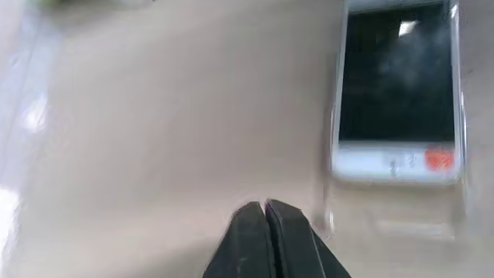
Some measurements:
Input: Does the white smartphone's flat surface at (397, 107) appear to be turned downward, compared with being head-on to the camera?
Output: No
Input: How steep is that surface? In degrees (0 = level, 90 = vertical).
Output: 7°
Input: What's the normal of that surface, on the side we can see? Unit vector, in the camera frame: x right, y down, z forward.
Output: (-0.24, -0.46, -0.85)
